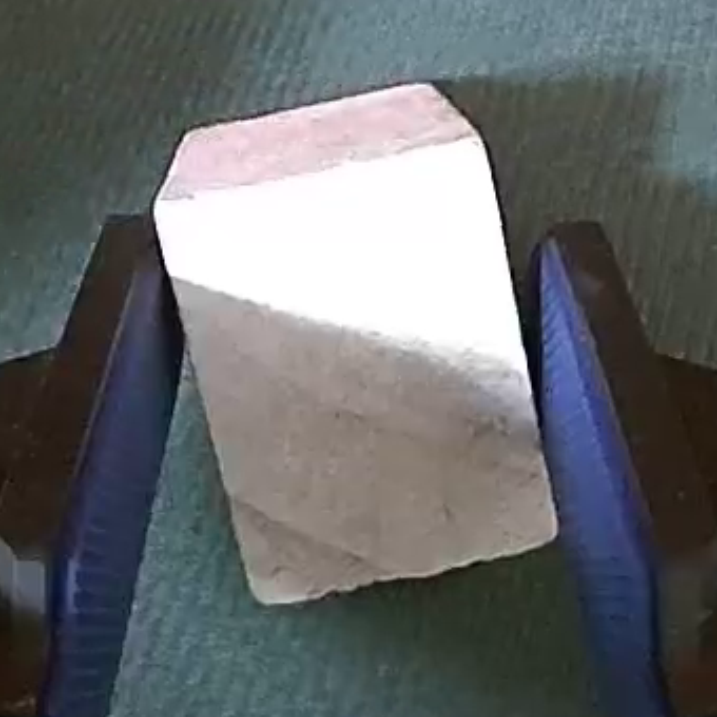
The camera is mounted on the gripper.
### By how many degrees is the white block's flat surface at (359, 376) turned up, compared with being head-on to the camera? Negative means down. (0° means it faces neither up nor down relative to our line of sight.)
-25

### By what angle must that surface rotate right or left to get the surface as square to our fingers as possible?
turn it 2 deg left

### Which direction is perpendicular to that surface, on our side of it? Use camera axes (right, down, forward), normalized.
x=0.04, y=0.41, z=-0.91

